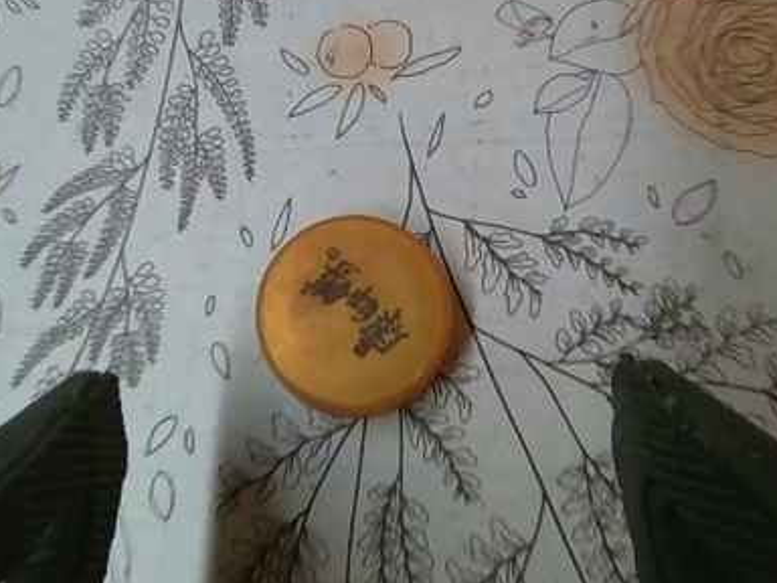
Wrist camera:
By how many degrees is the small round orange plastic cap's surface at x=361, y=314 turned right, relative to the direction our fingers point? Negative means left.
-3

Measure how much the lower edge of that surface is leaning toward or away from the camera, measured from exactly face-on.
6° toward the camera

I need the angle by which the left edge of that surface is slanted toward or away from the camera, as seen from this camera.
2° away from the camera

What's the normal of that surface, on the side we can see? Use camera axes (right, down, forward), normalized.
x=-0.01, y=-0.13, z=-0.99

